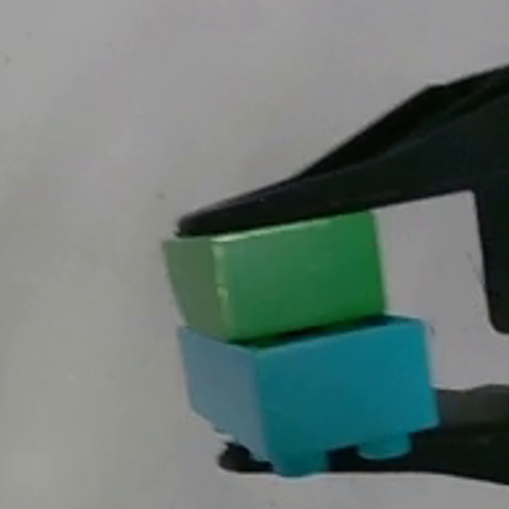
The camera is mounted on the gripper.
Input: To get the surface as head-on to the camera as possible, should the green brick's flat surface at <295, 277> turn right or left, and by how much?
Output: turn it 14° left
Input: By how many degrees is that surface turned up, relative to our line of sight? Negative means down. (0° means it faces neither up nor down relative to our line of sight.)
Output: 11
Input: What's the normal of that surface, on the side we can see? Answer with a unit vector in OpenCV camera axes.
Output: [0.20, -0.21, -0.96]
